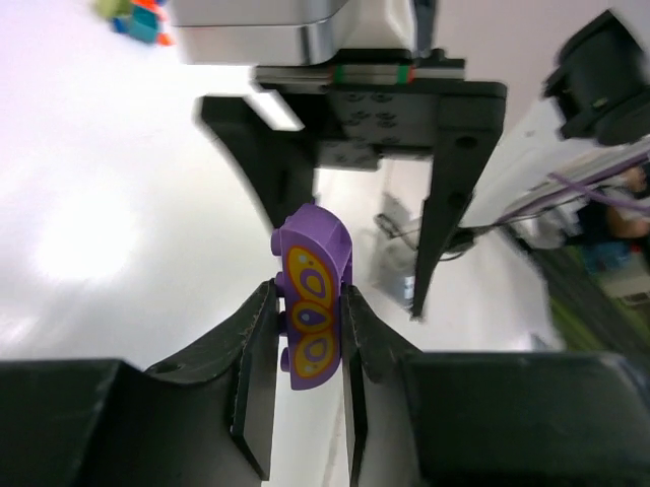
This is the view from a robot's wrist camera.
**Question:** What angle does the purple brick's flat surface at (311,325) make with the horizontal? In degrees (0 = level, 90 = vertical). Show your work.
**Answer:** Normal (right, down, forward): (-0.12, 0.23, -0.97)
Up: (0.65, -0.38, -0.66)
Result: 62°.

